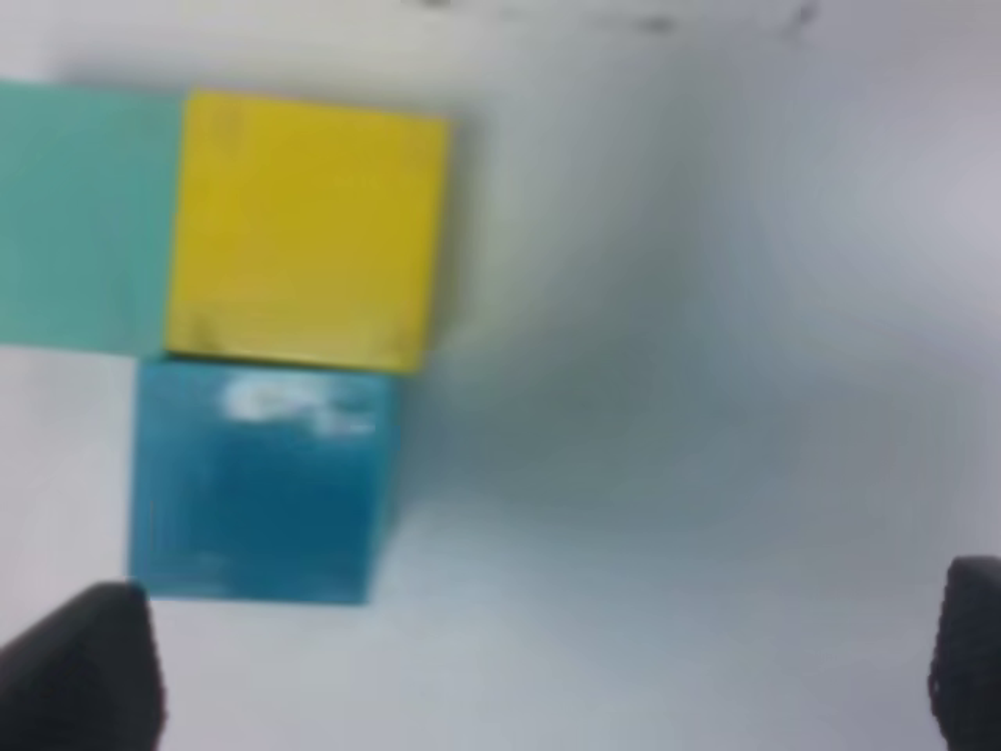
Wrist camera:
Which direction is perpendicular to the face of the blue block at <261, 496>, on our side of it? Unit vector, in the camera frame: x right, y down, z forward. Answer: [0.05, 0.08, -1.00]
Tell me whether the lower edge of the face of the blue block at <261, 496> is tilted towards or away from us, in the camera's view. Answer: away
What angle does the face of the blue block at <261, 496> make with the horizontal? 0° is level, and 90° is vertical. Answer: 1 degree
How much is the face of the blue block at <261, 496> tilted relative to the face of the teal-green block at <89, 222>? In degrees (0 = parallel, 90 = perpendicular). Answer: 2 degrees
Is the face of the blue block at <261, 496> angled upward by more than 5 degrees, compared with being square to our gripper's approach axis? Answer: yes
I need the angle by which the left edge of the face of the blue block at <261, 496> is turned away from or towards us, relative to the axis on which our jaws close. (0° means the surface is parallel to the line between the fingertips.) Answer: 2 degrees towards
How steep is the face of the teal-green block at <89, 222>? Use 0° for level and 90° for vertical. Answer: 3 degrees
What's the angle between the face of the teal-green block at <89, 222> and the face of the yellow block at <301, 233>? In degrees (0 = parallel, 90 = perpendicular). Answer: 3 degrees
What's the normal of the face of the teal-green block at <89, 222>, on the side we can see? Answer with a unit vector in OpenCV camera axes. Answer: [0.03, 0.03, -1.00]
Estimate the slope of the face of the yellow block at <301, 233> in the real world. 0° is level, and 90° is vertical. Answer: 3 degrees
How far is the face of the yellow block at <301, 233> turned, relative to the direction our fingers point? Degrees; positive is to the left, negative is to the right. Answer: -4
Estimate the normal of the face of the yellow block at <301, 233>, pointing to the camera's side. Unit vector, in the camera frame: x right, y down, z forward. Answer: [0.07, 0.06, -1.00]
